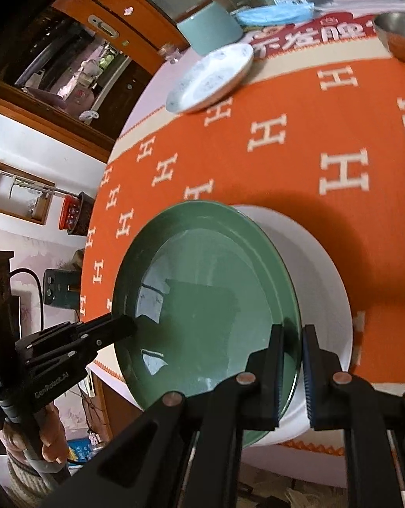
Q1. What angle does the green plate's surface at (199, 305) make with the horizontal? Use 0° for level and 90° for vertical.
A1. 2 degrees

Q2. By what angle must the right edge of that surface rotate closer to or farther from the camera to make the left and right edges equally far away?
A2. Turn it farther from the camera by 43 degrees

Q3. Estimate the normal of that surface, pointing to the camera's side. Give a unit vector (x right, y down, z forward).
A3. x=-0.67, y=-0.16, z=-0.73

